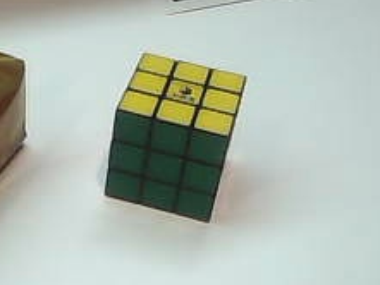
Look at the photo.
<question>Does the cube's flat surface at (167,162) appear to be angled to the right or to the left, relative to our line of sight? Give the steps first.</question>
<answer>Normal (right, down, forward): [-0.19, 0.58, -0.79]
Result: To the left</answer>
